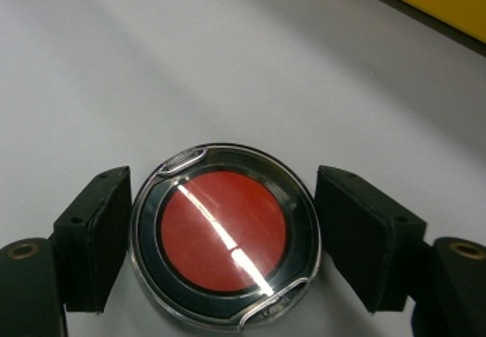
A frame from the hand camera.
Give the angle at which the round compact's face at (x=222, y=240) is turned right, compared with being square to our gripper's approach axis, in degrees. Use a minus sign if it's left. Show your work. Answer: Normal (right, down, forward): [0.05, -0.41, -0.91]
Fingers: [-0.14, -0.31, 0.94]
Result: -7
